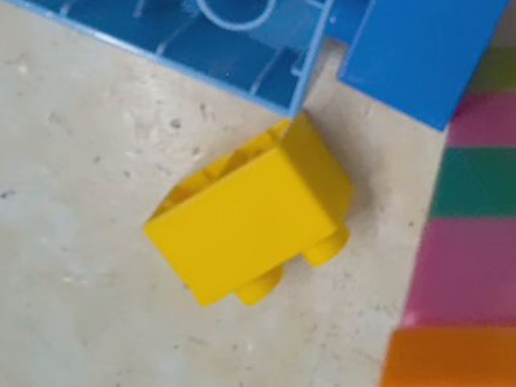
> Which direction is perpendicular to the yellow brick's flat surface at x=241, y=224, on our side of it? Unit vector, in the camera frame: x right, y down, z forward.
[-0.28, 0.49, -0.82]
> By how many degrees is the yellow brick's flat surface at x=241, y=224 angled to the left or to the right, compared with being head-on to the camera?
20° to the left
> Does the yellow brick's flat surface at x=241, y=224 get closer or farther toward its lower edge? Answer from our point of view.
farther
